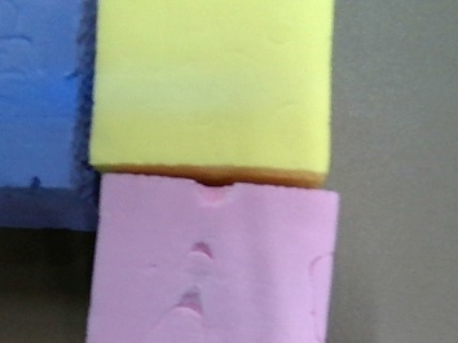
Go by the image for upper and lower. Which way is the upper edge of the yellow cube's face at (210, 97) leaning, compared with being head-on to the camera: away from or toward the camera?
Away.
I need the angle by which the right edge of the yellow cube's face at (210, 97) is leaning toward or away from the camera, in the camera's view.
3° toward.
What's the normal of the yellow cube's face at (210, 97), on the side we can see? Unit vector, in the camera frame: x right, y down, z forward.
x=-0.02, y=-0.29, z=-0.96
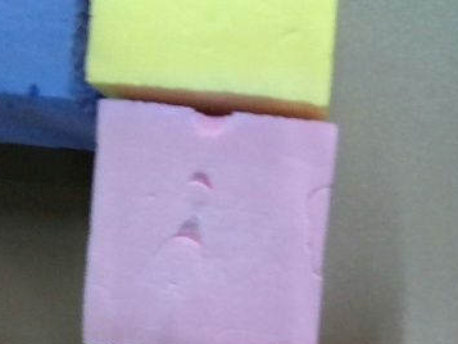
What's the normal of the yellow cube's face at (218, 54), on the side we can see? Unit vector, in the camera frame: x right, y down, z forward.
x=-0.13, y=-0.18, z=-0.98
